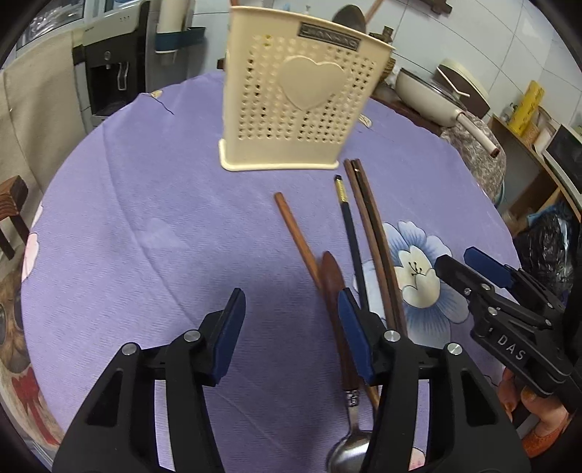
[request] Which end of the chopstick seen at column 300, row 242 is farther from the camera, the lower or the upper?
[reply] The upper end
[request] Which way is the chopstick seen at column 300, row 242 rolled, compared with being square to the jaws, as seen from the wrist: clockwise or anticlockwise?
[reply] Anticlockwise
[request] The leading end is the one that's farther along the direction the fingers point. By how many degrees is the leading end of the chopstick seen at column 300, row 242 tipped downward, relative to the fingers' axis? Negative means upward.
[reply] -44
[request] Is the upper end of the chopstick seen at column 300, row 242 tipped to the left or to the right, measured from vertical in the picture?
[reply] To the left
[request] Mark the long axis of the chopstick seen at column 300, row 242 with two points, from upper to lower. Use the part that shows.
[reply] column 276, row 192 and column 324, row 292
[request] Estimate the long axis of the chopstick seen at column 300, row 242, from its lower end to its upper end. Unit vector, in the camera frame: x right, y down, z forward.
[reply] x=-0.38, y=-0.80, z=0.46
